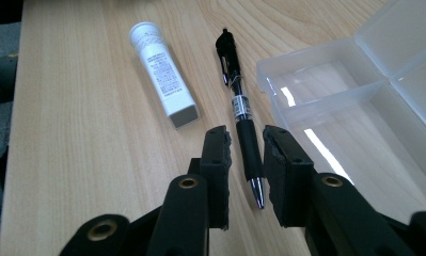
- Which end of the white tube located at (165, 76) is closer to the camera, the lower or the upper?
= Lower.
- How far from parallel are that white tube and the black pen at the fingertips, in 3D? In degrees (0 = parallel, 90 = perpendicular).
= 19°.
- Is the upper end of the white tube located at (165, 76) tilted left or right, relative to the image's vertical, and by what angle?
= Left by 26°.
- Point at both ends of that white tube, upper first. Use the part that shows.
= (139, 22) and (188, 123)
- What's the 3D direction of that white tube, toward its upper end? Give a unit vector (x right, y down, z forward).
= [-0.43, -0.79, 0.44]
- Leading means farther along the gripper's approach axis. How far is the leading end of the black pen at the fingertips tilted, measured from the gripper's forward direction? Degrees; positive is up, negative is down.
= 42
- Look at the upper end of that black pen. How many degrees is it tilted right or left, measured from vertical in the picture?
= Left by 12°.
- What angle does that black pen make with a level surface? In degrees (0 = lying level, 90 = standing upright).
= 1°.
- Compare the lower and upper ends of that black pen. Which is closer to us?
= Lower.
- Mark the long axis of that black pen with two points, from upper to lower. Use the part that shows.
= (223, 28) and (262, 208)
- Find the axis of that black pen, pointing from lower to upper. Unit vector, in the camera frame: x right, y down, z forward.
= [-0.12, -0.86, 0.50]
